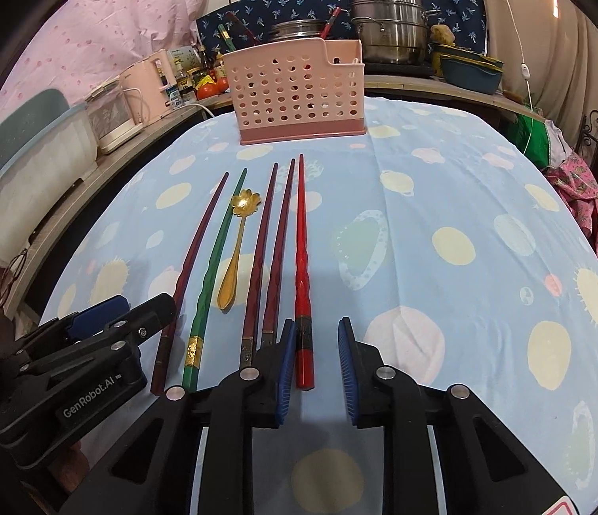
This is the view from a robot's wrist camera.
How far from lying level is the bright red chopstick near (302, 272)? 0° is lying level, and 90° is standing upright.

0 deg

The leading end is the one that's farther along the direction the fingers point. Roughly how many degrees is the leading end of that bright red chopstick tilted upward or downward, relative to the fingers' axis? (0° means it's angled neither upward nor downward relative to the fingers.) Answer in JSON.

{"direction": "up", "degrees": 36}

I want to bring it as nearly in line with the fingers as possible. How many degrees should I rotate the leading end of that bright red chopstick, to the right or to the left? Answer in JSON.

{"turn": "right", "degrees": 4}

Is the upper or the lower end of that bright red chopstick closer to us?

lower

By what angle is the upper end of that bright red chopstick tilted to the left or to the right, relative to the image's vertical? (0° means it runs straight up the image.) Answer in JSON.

{"direction": "left", "degrees": 1}

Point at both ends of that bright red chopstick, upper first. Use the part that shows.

(301, 154) and (305, 390)

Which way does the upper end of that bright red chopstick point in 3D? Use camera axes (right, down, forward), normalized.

(0.00, -0.75, 0.66)

